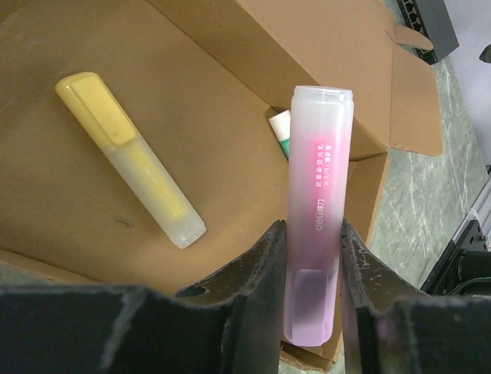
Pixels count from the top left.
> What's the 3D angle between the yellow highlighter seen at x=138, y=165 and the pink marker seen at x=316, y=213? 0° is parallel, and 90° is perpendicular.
31 degrees
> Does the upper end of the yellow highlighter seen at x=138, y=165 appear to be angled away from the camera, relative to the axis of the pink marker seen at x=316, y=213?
yes
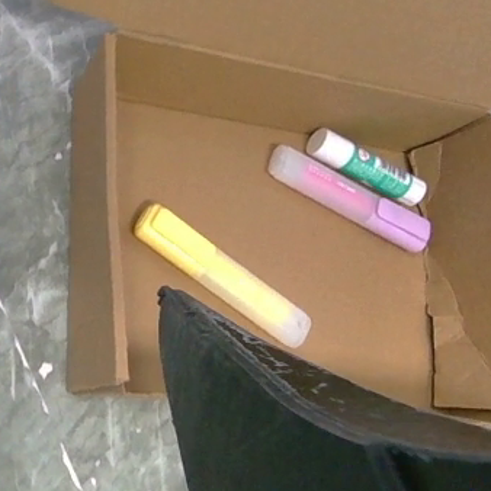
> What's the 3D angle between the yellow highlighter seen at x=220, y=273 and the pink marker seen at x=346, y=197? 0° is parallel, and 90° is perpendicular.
10 degrees
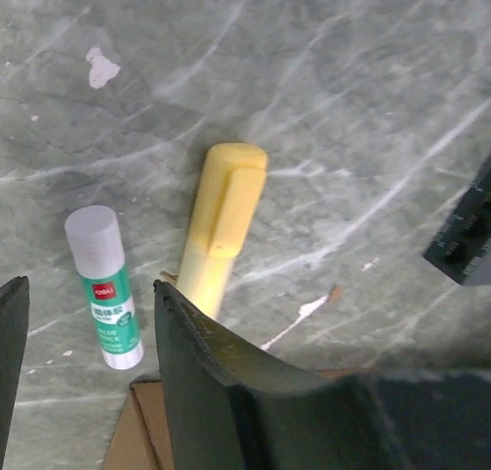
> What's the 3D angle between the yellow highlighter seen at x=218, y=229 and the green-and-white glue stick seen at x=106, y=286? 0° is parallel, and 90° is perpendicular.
16 degrees
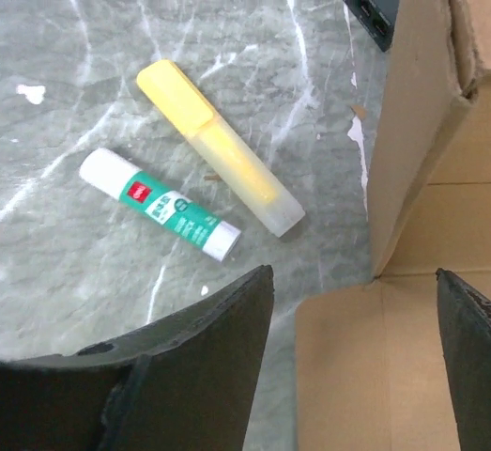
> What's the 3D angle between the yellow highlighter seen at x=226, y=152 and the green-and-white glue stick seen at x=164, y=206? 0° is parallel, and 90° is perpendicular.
17 degrees
